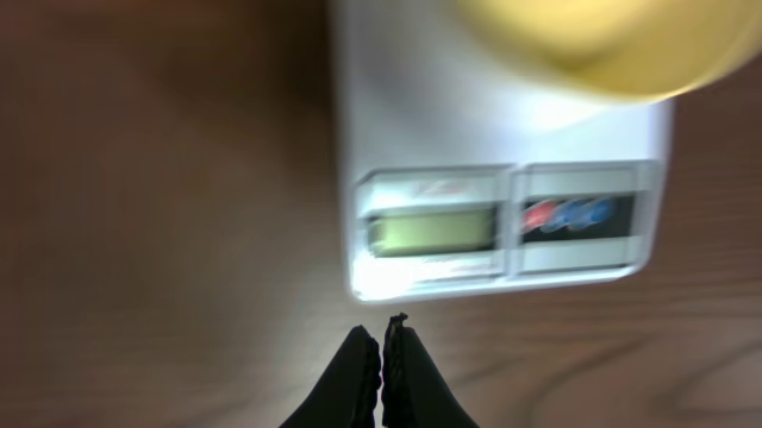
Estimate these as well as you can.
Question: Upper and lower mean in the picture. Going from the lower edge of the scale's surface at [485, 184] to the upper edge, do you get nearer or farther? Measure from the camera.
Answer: Nearer.

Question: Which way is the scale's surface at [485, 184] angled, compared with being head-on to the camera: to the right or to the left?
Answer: To the right.

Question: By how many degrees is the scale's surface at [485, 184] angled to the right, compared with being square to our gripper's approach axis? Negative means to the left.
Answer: 8

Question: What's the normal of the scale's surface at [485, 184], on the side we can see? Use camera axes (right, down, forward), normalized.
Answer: (0.13, 0.25, -0.96)

